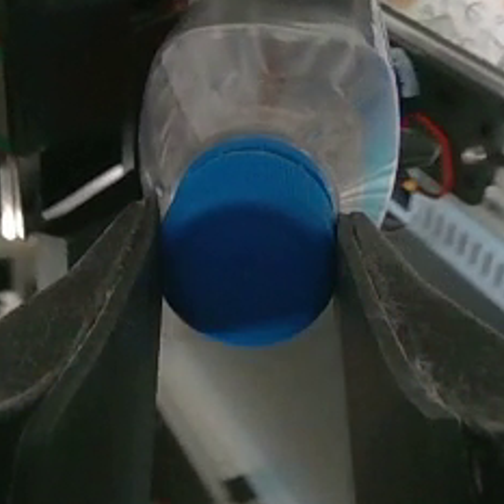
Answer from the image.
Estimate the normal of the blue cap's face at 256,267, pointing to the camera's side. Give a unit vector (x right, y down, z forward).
x=-0.03, y=0.35, z=-0.94
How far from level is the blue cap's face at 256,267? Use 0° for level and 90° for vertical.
57 degrees
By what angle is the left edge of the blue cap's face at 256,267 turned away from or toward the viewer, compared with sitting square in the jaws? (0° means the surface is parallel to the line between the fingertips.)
1 degree away
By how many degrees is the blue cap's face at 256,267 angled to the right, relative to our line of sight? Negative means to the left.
-2
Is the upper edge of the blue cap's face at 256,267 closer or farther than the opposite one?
closer
